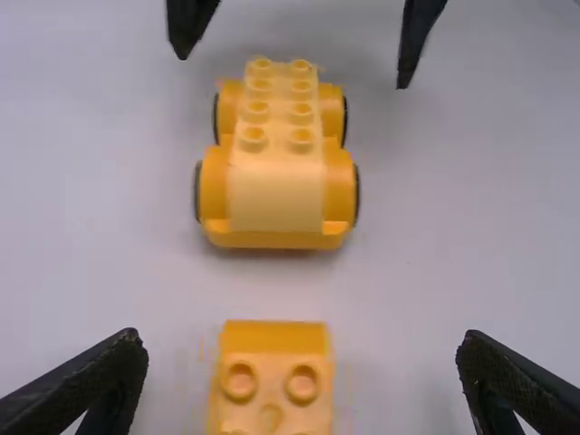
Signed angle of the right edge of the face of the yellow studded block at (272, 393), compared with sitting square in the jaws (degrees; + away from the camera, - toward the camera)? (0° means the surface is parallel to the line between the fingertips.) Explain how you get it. Normal (right, down, forward): [0.04, -0.60, -0.80]
Line between the fingertips: [1.00, -0.01, -0.03]
Result: 4
